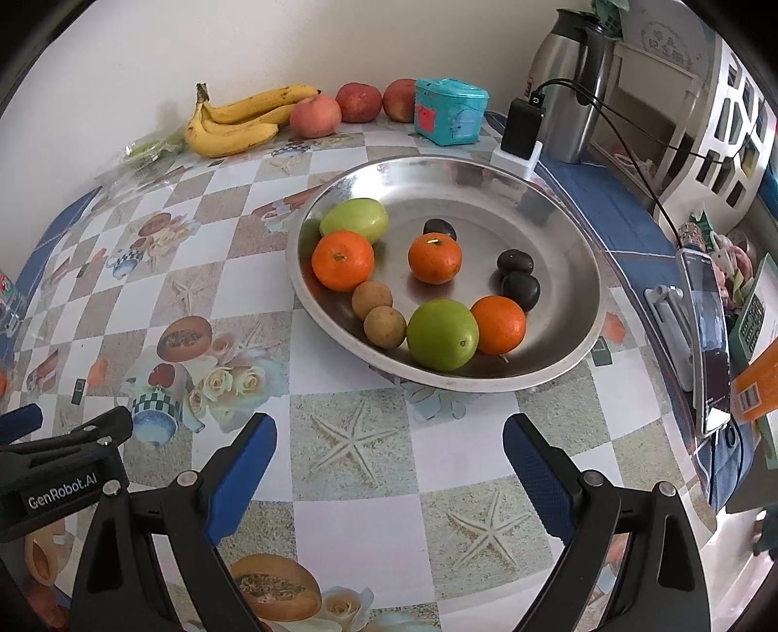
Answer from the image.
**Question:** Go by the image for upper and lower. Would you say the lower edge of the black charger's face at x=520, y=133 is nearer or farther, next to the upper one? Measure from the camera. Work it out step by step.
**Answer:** Normal (right, down, forward): [-0.48, 0.74, -0.46]
Result: farther

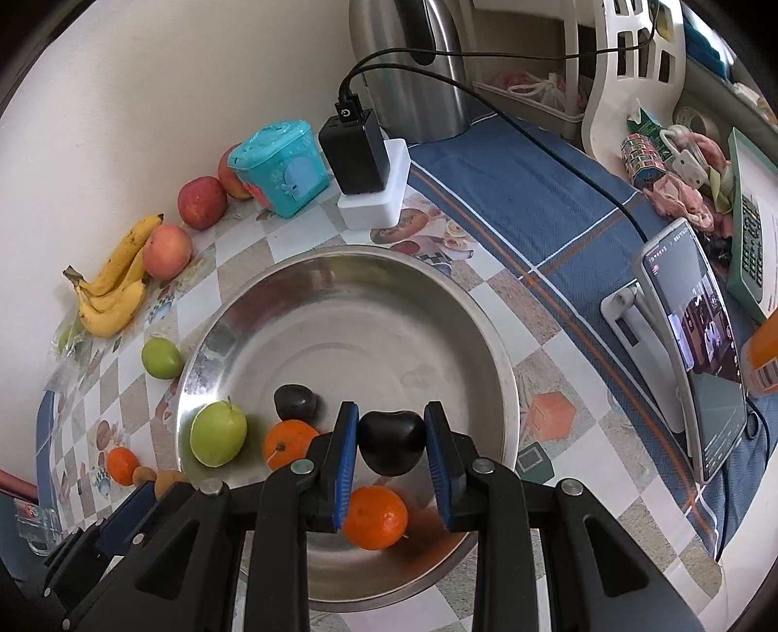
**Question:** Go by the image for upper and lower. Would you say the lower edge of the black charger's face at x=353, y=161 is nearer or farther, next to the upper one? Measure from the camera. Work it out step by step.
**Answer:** Normal (right, down, forward): [-0.08, 0.89, -0.45]
Result: farther

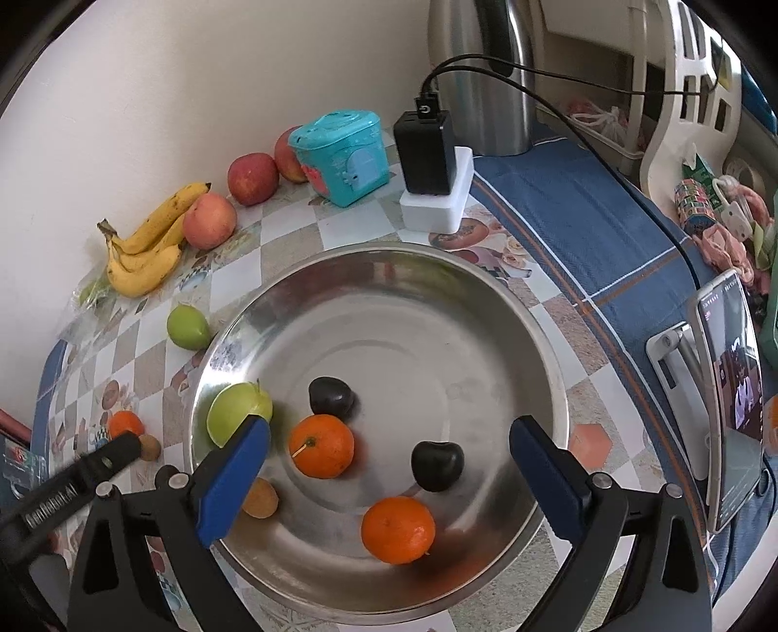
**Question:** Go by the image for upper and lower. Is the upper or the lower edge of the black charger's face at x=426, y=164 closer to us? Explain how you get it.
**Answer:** Normal (right, down, forward): [-0.27, 0.86, -0.44]
Result: the upper edge

